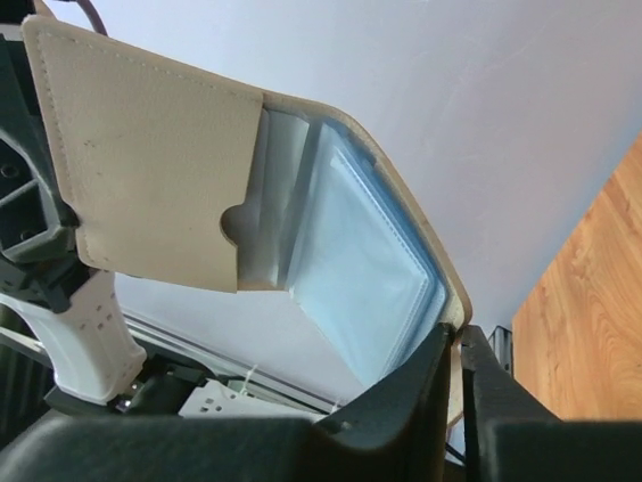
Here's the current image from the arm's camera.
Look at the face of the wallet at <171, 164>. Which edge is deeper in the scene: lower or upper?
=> the lower edge
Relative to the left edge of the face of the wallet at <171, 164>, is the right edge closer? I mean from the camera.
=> yes
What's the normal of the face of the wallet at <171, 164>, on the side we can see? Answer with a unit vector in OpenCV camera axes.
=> x=-0.27, y=0.58, z=-0.77
